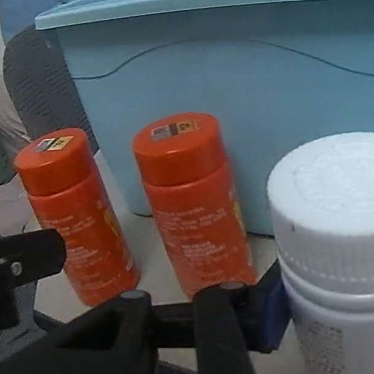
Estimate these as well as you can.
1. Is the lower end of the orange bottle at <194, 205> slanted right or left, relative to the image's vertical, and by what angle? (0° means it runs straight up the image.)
17° right.
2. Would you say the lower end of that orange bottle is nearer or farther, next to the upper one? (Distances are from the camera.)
Farther.
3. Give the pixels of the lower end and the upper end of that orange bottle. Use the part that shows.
<223, 293> and <170, 115>
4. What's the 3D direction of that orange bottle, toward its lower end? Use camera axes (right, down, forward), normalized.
[0.25, 0.86, 0.45]
